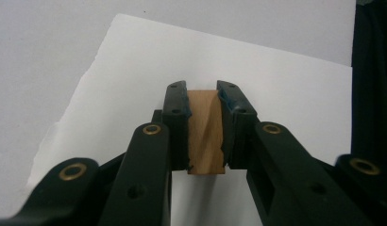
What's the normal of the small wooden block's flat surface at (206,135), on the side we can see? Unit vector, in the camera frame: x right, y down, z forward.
x=0.01, y=-0.25, z=-0.97
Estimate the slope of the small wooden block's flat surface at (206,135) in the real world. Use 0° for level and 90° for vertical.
1°.
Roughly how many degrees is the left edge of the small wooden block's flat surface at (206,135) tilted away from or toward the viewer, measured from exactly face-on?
Toward by 4°.
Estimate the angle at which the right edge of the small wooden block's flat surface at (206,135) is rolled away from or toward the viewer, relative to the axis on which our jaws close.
0°.
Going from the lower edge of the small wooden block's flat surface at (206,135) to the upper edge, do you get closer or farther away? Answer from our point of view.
Farther away.
